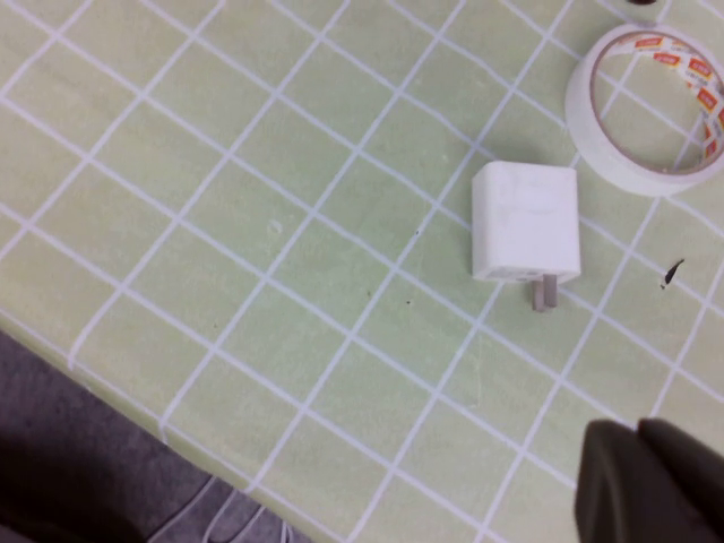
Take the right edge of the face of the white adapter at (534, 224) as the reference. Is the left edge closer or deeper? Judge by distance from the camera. Closer
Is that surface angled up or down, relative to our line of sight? Up
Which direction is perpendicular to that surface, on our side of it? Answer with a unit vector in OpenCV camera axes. [0.21, -0.23, -0.95]
